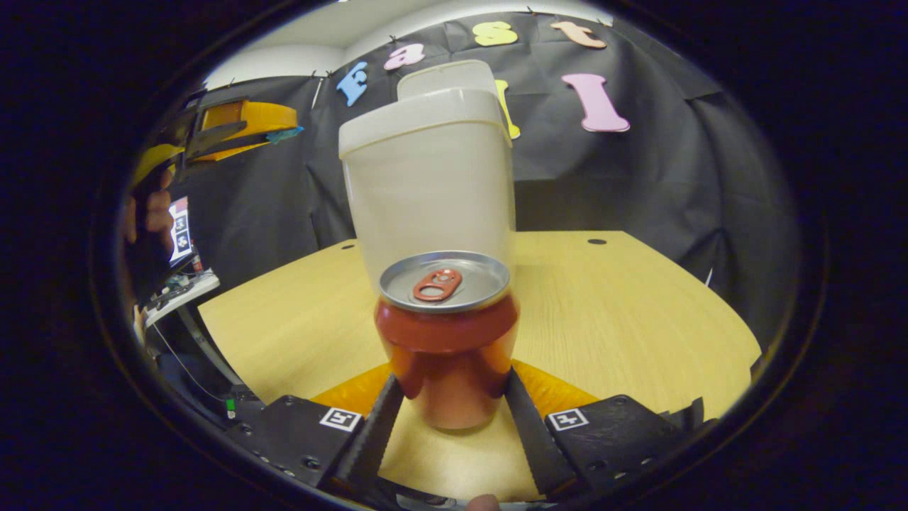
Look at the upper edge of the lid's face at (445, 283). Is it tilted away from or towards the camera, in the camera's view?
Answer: Away.
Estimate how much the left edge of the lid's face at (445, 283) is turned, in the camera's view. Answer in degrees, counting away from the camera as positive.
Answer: 6
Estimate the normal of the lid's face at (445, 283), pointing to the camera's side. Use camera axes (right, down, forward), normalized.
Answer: (-0.04, -0.90, -0.43)
